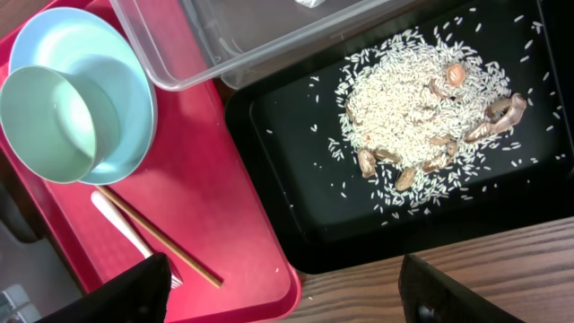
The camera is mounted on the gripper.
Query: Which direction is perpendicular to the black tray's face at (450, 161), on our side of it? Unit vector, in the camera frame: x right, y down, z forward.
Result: (-0.22, 0.27, -0.94)
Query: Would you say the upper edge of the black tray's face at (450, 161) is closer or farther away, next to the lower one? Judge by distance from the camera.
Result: closer
